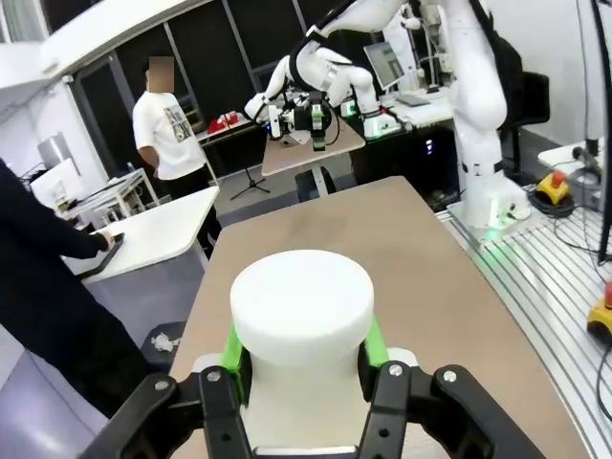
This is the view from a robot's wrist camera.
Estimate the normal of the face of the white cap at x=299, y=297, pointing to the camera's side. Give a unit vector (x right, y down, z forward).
[-0.07, -0.86, -0.50]
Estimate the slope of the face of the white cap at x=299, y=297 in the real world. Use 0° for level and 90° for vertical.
13°.
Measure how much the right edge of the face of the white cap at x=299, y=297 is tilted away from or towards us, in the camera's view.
7° towards us.
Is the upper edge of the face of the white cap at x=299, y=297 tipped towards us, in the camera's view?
No.
